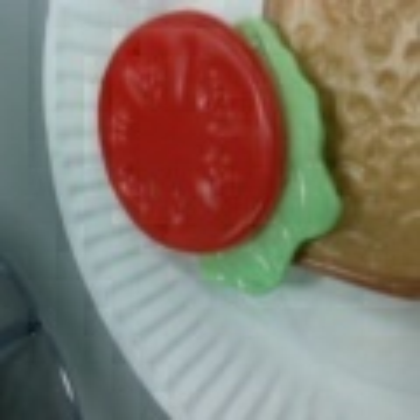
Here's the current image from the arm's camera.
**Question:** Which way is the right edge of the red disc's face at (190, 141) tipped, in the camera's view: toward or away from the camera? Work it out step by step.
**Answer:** Normal (right, down, forward): [-0.66, 0.16, -0.74]
Result: Toward the camera

